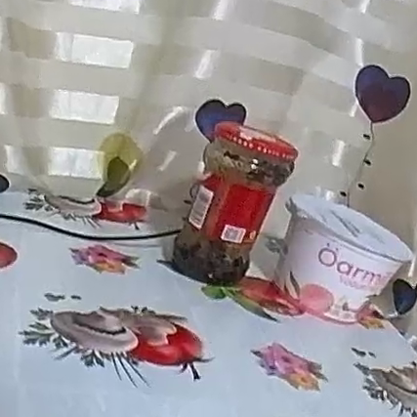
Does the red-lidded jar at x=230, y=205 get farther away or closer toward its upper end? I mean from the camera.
Closer
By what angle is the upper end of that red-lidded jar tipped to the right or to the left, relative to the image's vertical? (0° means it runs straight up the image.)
19° right
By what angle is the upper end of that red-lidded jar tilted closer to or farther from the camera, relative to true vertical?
1° closer
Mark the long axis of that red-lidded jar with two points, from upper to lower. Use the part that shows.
x=257, y=129 and x=203, y=282
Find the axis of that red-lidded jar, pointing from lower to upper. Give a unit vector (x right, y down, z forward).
x=0.28, y=-0.92, z=-0.29
